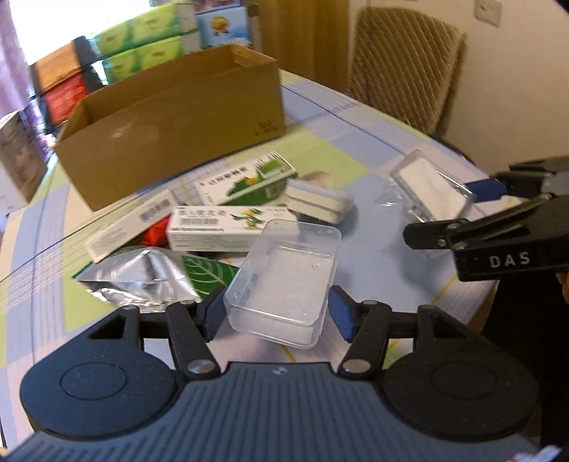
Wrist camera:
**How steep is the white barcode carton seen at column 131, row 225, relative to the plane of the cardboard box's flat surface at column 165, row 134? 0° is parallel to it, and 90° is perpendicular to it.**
13°

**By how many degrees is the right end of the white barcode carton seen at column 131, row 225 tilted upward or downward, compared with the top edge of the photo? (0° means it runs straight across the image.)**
up by 33°

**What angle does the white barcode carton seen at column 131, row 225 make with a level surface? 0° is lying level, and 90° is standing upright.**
1°

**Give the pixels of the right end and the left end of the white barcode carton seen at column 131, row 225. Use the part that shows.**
column 175, row 198 and column 88, row 254

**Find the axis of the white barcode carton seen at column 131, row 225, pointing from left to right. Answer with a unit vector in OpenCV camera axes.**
[0.76, -0.52, 0.38]

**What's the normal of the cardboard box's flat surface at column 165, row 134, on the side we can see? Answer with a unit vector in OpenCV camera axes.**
[0.45, 0.70, -0.55]

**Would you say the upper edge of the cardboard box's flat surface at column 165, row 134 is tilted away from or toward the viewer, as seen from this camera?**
toward

